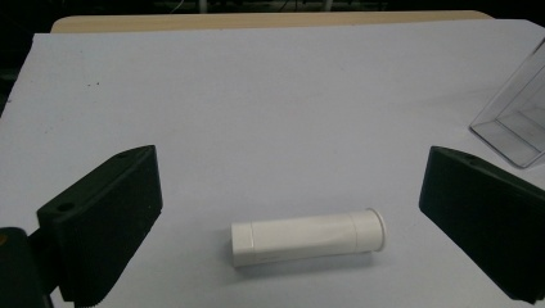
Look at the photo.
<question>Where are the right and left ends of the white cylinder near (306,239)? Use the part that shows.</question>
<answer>(385,228) and (231,248)</answer>
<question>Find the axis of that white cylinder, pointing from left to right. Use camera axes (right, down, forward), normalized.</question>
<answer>(0.98, -0.07, 0.18)</answer>
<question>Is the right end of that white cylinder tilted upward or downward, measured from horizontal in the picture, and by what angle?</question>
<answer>7° up</answer>
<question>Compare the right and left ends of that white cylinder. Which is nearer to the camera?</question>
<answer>left</answer>
